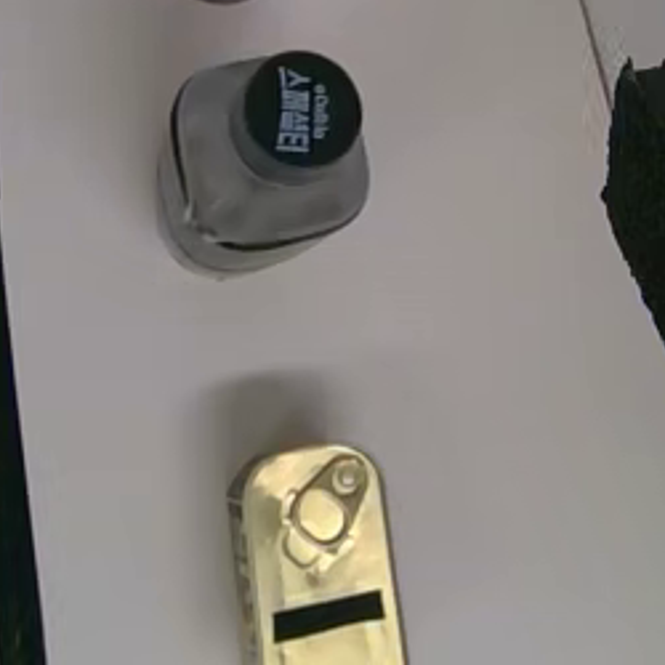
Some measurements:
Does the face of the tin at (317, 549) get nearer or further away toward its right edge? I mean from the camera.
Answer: further away
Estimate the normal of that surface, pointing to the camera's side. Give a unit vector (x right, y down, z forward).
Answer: [0.23, -0.05, -0.97]
